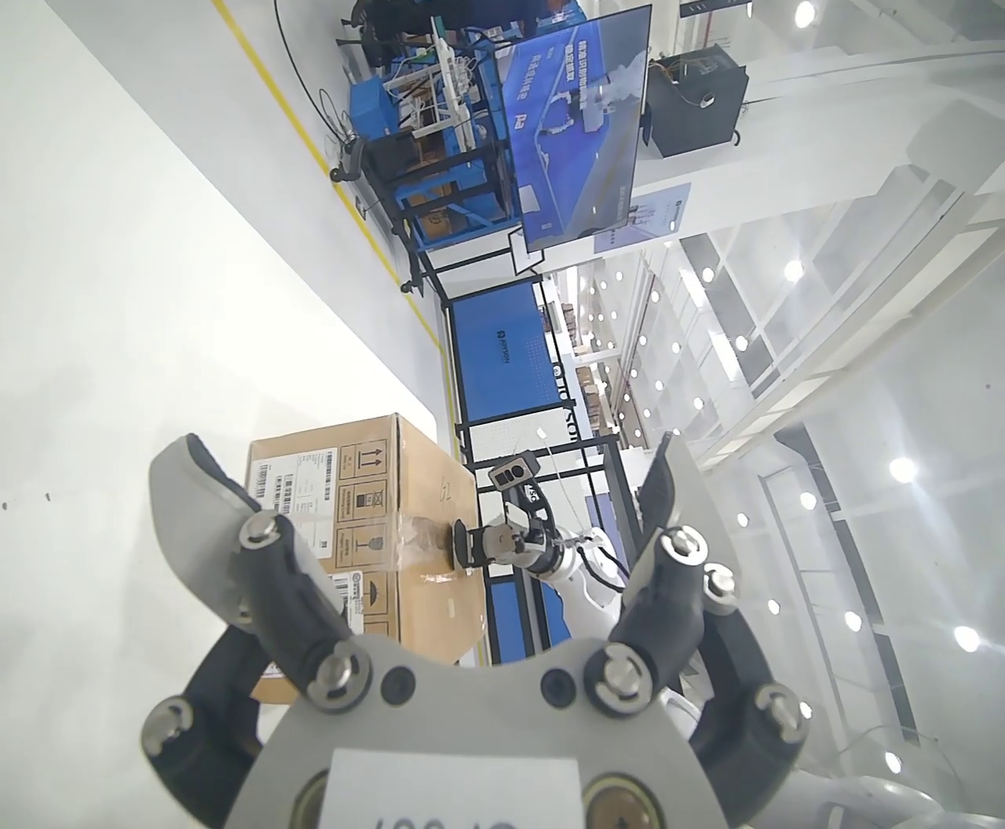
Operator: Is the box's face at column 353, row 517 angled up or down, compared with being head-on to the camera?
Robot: up
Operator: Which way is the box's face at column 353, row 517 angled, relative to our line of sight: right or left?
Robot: left
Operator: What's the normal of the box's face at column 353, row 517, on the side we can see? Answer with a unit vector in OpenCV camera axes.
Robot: x=-0.16, y=-0.38, z=-0.91
